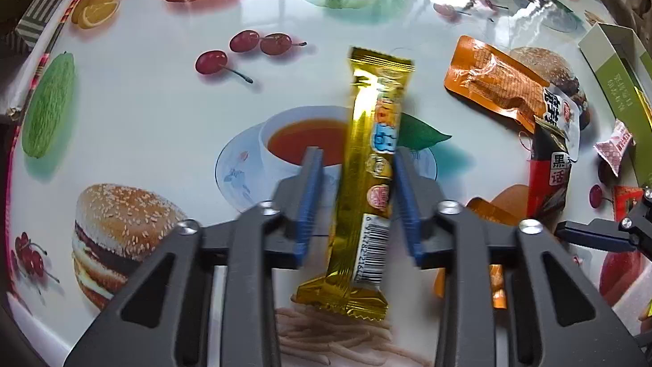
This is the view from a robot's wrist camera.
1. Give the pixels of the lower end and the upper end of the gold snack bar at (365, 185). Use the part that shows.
(345, 316) and (381, 50)
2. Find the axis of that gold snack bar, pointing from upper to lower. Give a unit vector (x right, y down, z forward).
x=-0.18, y=0.97, z=-0.17
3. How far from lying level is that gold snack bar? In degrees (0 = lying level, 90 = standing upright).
2 degrees.
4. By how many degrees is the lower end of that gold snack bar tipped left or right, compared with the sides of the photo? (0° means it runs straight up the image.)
8 degrees left.
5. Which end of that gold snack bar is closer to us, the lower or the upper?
Lower.
